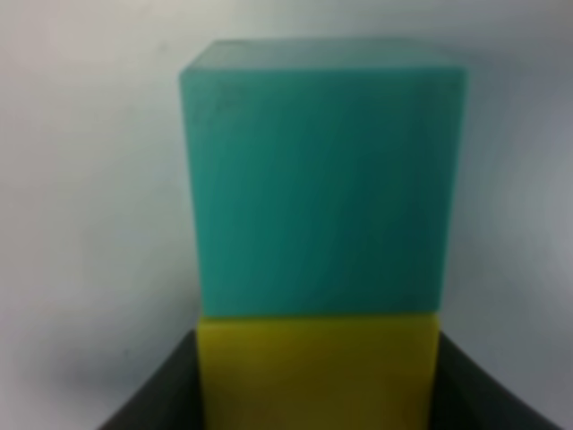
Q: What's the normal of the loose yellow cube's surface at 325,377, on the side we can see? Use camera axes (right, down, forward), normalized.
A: [0.05, 0.38, -0.93]
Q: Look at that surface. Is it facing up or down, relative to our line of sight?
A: down
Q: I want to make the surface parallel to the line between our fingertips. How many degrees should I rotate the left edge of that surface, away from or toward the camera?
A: turn it 3 deg away from the camera
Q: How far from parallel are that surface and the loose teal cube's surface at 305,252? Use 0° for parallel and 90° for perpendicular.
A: 2 deg
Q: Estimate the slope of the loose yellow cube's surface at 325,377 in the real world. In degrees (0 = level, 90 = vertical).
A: 3 deg
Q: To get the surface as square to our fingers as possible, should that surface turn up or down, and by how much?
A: 0 deg
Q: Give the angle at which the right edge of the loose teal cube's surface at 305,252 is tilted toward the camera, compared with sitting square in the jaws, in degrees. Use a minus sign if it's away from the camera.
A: -3
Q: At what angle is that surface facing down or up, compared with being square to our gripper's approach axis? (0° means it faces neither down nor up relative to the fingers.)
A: 2 deg down
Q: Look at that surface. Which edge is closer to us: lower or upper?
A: upper
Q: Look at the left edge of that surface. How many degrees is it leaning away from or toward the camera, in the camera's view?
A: 6 deg toward
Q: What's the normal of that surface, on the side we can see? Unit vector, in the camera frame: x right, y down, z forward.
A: [0.06, 0.41, -0.91]
